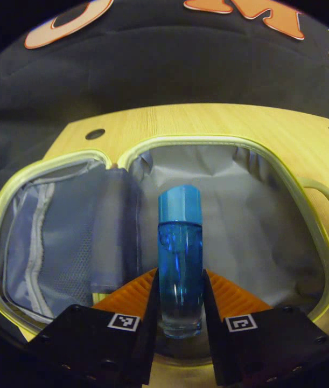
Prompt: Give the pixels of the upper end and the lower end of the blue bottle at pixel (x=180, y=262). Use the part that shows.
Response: (x=180, y=185) and (x=181, y=338)

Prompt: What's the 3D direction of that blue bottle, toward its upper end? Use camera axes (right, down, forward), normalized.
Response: [0.03, -0.93, 0.35]

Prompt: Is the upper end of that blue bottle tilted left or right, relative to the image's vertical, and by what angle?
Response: 0°

